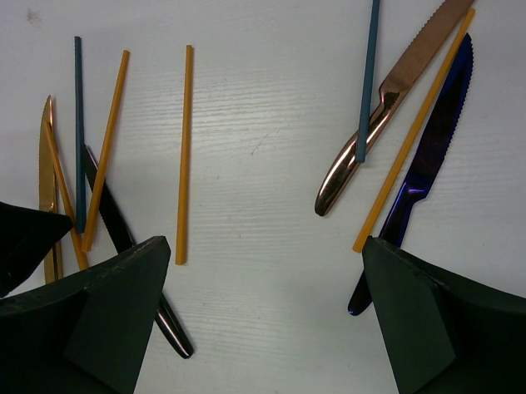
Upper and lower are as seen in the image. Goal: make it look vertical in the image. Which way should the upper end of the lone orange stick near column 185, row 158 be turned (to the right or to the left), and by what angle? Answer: Turn it 2° left.
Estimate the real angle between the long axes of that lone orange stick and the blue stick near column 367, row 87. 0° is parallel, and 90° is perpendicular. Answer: 6°.
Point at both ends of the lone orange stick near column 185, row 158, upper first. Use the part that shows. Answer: column 190, row 45 and column 181, row 264
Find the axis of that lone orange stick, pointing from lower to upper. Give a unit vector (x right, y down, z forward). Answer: [0.04, -1.00, -0.02]
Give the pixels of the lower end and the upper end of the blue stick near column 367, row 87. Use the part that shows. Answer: column 359, row 163 and column 376, row 0
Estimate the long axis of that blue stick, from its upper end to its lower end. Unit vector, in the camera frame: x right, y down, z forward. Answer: [-0.12, 0.99, -0.04]
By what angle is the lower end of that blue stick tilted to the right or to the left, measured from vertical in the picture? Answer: 6° left.
